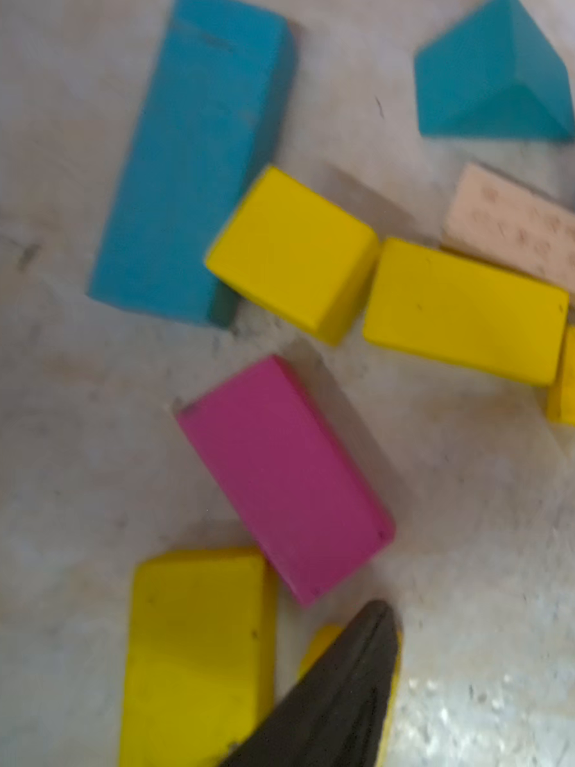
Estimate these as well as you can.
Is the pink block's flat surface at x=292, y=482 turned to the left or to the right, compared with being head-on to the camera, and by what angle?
14 deg left.

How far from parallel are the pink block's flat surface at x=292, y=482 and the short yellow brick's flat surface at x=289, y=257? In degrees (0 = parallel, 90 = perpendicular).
0 deg.

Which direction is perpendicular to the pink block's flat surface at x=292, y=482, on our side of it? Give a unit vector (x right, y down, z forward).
x=-0.25, y=-0.09, z=-0.96

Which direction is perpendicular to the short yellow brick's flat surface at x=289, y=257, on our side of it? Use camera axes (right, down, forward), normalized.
x=-0.25, y=-0.09, z=-0.96

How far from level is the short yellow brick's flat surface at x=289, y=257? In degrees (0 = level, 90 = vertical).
0 deg.

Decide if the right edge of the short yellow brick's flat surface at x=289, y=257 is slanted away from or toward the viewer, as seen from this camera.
Toward.

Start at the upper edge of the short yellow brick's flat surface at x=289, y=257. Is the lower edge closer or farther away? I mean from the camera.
Closer.

